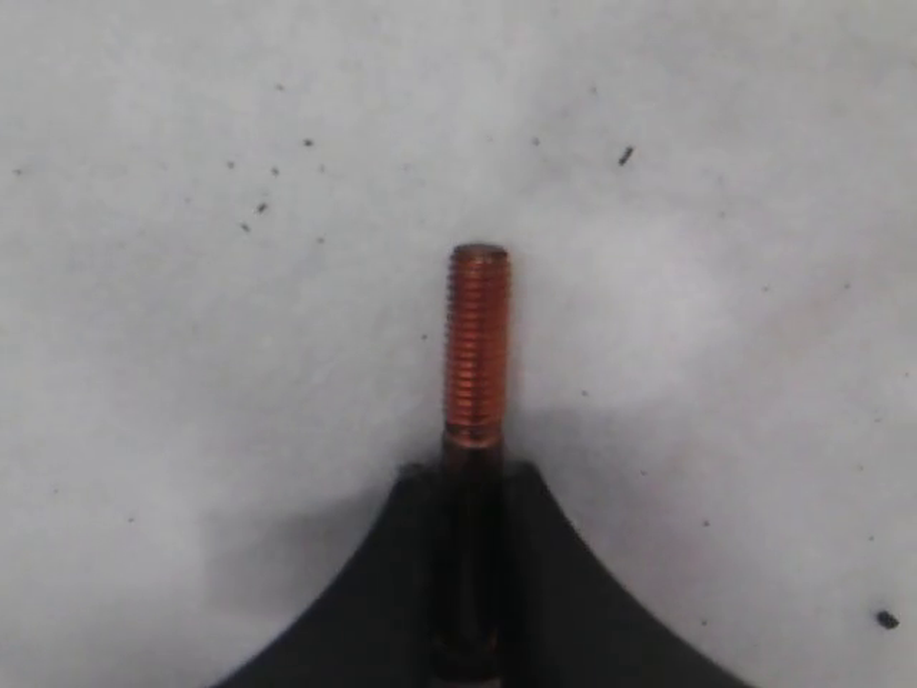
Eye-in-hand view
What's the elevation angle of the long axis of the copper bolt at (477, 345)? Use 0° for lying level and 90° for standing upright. 6 degrees.
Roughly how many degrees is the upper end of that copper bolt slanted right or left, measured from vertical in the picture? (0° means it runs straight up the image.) Right by 2 degrees.
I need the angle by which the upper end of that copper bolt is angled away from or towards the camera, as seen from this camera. Towards by 17 degrees.
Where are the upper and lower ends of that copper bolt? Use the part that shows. (480, 244) and (473, 449)
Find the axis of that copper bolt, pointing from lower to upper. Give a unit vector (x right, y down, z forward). x=0.03, y=-0.96, z=-0.29
